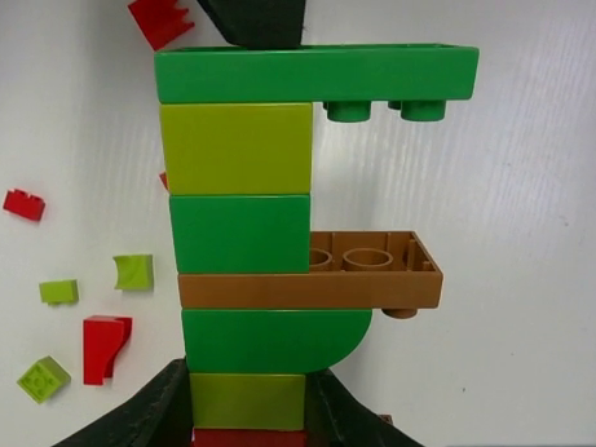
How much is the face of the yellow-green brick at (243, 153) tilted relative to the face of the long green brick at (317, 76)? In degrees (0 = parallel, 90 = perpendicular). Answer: 3 degrees
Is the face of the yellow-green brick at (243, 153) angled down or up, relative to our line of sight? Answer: down
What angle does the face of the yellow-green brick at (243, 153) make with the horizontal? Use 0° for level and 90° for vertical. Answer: 23 degrees
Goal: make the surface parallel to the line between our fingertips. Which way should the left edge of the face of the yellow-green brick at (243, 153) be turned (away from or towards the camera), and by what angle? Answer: turn it 2 degrees towards the camera
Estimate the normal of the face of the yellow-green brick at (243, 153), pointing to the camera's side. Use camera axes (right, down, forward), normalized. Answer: [0.02, 0.35, -0.94]
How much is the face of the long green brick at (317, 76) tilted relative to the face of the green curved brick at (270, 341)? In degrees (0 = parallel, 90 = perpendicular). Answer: 1 degree
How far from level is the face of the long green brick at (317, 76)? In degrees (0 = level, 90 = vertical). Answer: 21 degrees
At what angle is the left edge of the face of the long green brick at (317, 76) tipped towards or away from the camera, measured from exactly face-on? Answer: 2 degrees towards the camera
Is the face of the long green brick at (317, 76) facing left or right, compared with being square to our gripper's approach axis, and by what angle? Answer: 3 degrees left
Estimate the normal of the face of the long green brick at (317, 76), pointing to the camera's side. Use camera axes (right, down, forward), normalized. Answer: [0.00, 0.31, -0.95]
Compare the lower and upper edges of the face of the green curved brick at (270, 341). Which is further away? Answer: the lower edge
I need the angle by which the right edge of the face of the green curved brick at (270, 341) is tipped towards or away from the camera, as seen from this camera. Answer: 3 degrees towards the camera
